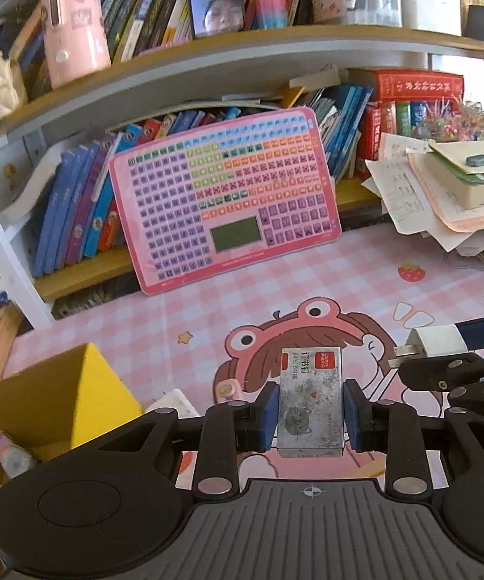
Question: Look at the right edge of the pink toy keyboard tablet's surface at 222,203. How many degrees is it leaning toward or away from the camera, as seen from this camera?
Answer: Away from the camera by 2 deg

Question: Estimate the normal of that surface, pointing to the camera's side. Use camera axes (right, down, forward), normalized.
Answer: (0.09, 0.20, -0.98)

